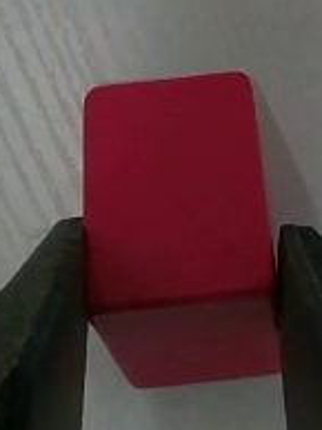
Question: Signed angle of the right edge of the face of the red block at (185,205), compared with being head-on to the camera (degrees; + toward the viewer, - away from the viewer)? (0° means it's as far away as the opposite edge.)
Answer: 6

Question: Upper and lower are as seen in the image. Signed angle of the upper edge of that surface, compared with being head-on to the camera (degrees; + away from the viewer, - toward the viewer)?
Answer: 13

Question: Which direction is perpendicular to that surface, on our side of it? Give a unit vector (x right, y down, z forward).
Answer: x=-0.13, y=-0.21, z=-0.97

